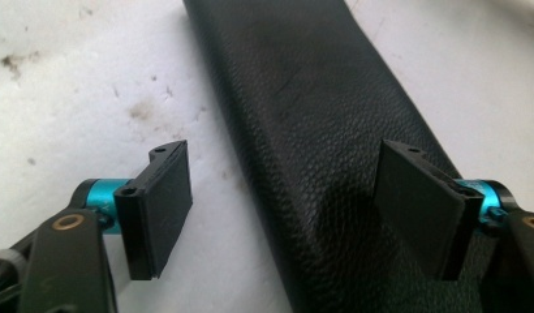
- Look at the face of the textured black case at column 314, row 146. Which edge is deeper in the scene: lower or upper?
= upper
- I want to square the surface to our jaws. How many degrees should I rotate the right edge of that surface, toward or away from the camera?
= turn it 18° toward the camera
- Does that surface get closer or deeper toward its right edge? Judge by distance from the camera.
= deeper
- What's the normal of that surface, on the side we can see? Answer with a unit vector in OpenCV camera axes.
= x=0.33, y=-0.41, z=-0.85
